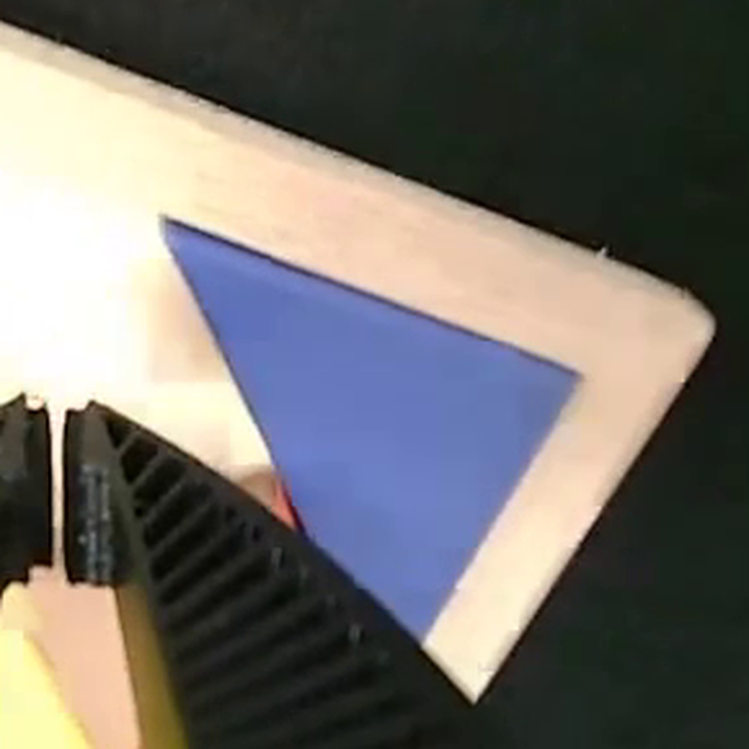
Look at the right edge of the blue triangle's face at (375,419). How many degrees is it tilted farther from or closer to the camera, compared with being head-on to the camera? Farther by 5 degrees
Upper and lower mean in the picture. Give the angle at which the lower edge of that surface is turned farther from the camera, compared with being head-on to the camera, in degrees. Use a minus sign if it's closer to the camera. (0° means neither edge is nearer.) 30
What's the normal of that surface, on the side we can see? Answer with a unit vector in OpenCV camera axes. [0.07, 0.46, -0.89]
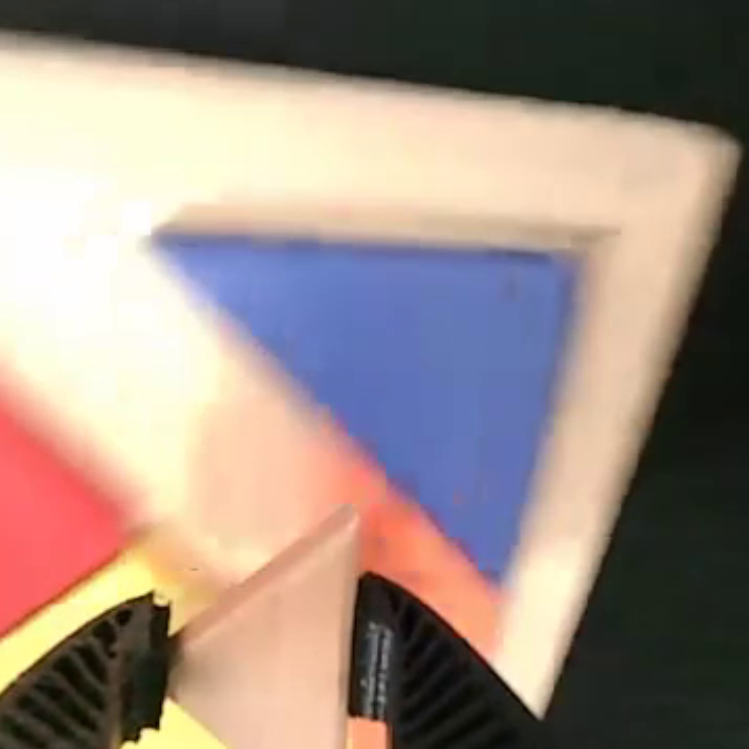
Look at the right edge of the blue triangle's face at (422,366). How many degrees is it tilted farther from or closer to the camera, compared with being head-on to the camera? Farther by 6 degrees
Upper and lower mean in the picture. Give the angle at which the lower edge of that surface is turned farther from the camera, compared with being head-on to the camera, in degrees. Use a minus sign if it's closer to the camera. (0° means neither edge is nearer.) 27
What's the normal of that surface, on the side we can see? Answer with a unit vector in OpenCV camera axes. [0.05, 0.46, -0.88]
